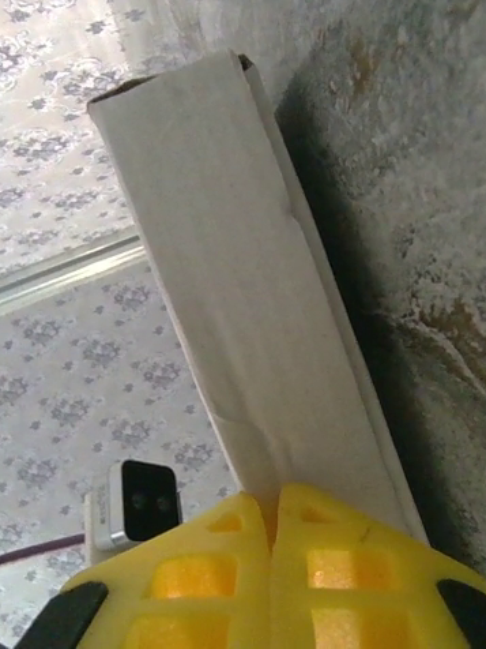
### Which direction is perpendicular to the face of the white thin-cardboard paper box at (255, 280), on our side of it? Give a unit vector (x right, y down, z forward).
(0.02, 0.11, -0.99)

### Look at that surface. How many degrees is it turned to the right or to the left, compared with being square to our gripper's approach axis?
Right by 4 degrees

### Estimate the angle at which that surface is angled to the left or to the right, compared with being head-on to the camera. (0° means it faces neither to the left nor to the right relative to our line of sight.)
Right by 3 degrees

